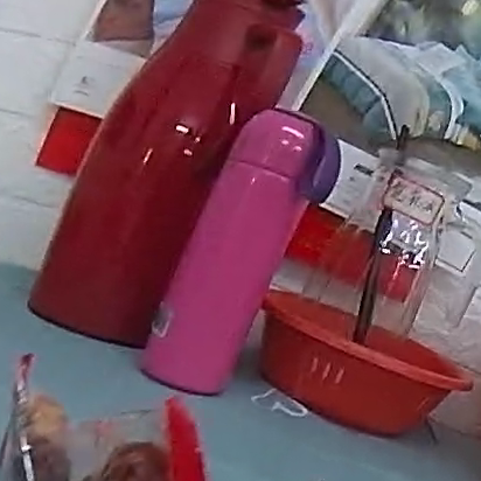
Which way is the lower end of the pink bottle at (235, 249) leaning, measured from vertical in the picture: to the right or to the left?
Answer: to the left
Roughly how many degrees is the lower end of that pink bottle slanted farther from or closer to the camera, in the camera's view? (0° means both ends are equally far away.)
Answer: farther from the camera by 8°
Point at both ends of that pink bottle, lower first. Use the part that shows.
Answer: (175, 387) and (303, 116)
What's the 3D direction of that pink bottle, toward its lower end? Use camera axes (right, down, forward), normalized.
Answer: [-0.39, 0.91, 0.12]
